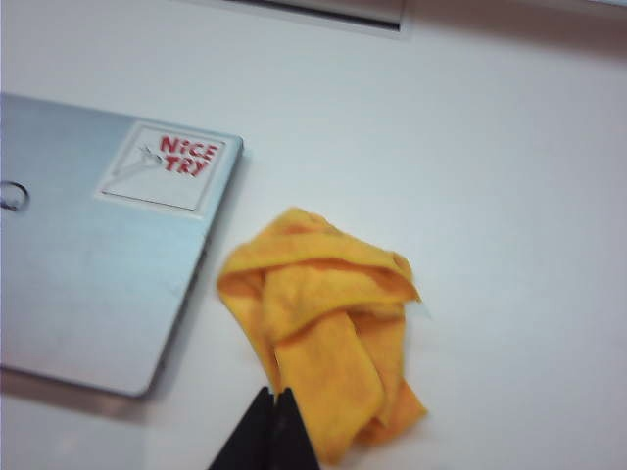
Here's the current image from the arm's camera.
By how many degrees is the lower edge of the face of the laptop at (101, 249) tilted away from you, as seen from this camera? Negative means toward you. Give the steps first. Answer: Normal (right, down, forward): [0.05, -0.54, -0.84]
Result: -33
